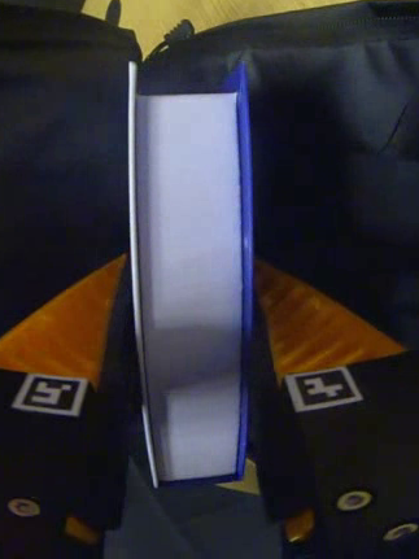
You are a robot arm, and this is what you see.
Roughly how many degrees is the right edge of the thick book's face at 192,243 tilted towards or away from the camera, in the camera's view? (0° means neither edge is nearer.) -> away from the camera by 3 degrees
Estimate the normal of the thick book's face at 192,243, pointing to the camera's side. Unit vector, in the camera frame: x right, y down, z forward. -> x=0.09, y=0.20, z=-0.98
